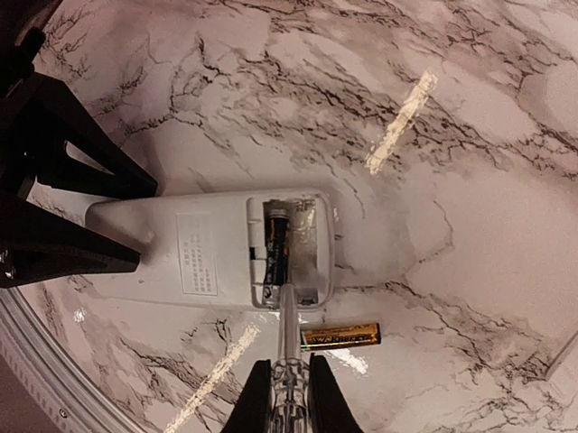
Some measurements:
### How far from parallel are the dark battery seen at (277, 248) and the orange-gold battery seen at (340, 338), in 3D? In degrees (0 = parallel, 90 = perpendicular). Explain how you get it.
Ends: upper (276, 208); lower (277, 287)
Axis, lower to upper (right, down, forward): (-0.01, -0.98, 0.19)
Other ends: right (380, 332); left (300, 342)
Other axis, left to right: (0.96, -0.17, -0.21)
Result: 83°

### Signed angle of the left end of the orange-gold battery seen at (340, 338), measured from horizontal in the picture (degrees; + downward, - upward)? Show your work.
Ends: left (300, 342); right (380, 332)
Result: 7

